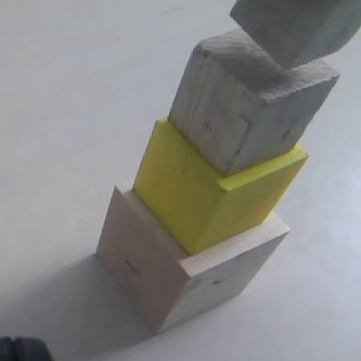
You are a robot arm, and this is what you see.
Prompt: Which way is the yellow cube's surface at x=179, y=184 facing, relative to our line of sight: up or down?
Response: down

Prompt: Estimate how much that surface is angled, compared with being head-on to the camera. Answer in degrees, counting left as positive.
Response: 51

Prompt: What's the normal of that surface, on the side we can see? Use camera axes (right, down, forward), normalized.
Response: x=-0.73, y=0.31, z=-0.61

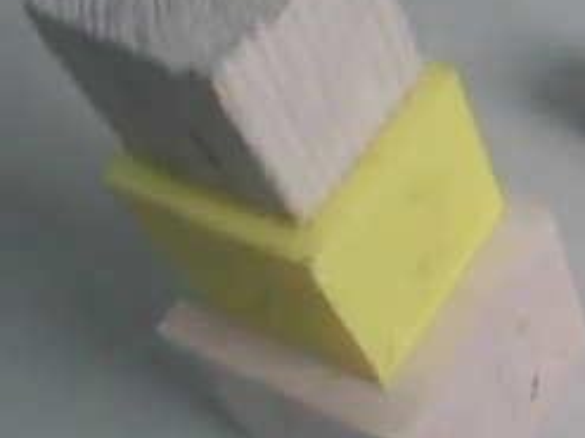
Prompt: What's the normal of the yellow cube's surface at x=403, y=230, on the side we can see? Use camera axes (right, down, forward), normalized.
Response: x=0.73, y=0.33, z=-0.59

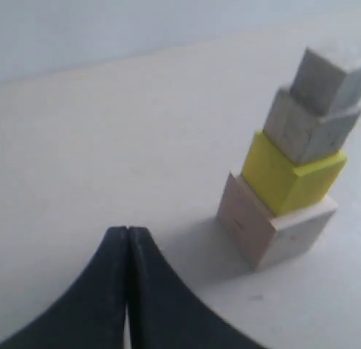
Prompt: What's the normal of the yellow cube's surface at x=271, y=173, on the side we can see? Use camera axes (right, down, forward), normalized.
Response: x=-0.86, y=0.26, z=-0.44

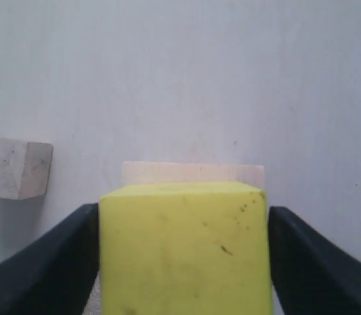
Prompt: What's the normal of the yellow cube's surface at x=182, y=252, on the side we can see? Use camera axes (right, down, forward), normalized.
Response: x=0.06, y=-0.09, z=-0.99

